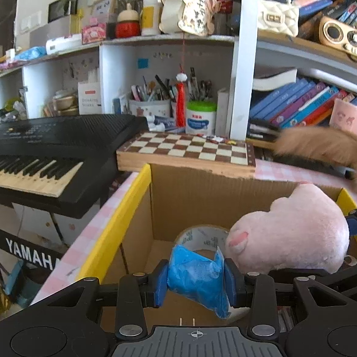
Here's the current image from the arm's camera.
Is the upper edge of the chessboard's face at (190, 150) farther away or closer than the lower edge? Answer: farther away
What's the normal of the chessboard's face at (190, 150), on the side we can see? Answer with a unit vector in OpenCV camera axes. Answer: [0.01, -0.86, -0.51]
